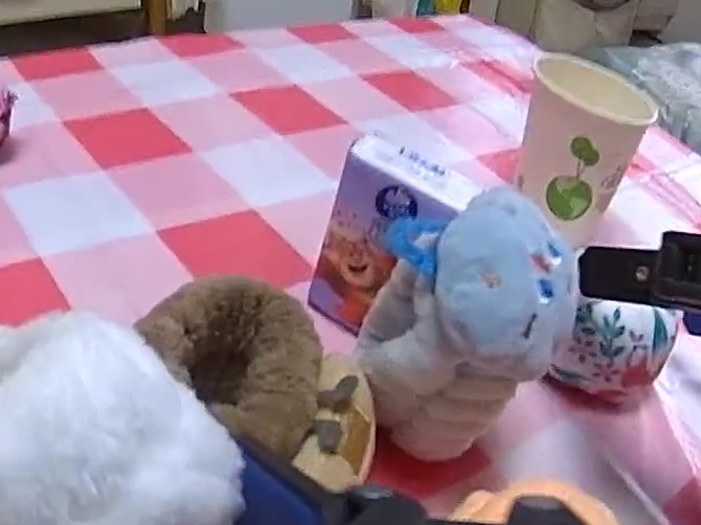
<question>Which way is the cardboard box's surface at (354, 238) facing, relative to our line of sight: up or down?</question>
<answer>Down</answer>
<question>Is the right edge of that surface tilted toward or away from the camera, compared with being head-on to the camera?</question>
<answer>Toward</answer>
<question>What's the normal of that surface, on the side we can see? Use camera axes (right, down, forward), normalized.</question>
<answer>x=-0.55, y=0.34, z=-0.76</answer>
